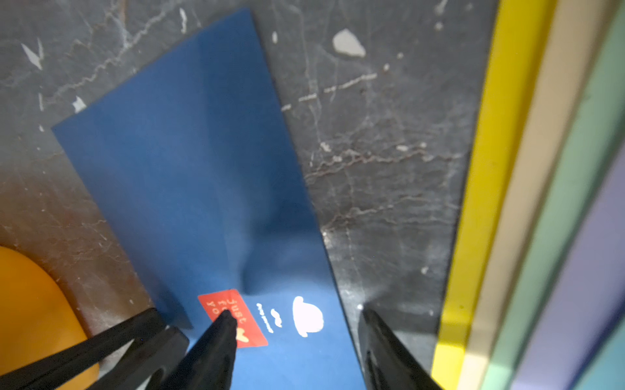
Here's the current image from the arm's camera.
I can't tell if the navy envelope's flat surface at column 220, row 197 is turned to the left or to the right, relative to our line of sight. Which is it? left
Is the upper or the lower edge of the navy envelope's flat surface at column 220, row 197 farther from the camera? lower
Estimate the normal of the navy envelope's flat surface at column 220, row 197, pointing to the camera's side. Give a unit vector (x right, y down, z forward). [-0.21, 0.39, -0.90]
